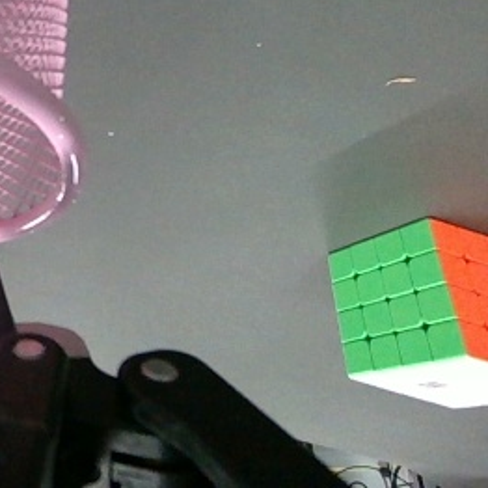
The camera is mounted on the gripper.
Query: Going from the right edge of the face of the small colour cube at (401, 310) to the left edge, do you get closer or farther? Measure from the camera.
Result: farther
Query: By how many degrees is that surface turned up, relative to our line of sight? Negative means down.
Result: 12
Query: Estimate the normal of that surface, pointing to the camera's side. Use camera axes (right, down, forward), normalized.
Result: [-0.77, -0.20, -0.61]
